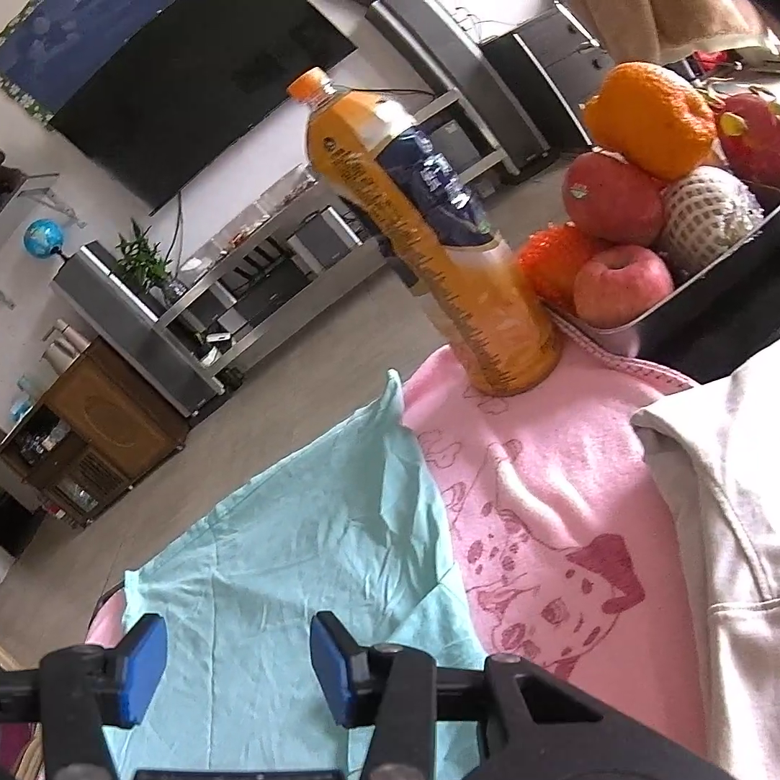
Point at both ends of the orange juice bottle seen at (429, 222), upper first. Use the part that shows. (303, 73) and (532, 388)
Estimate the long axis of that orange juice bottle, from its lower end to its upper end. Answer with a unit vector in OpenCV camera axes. [-0.55, -0.74, -0.39]
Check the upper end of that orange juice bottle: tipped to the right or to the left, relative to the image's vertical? left
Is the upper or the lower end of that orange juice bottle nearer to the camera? upper
